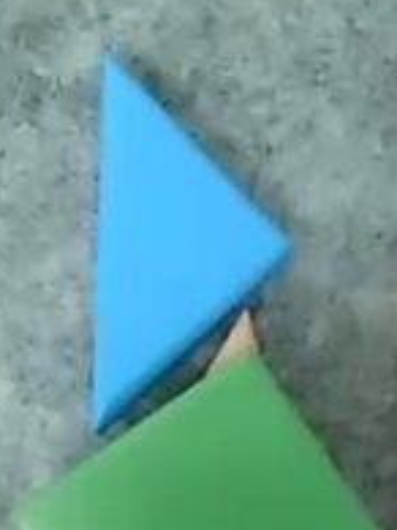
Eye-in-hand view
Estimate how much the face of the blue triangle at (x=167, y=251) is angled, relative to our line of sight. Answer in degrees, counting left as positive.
3
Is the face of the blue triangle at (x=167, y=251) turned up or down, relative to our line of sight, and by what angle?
Up by 9 deg.
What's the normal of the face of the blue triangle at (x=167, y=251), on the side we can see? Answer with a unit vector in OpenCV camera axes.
x=-0.02, y=-0.15, z=-0.99
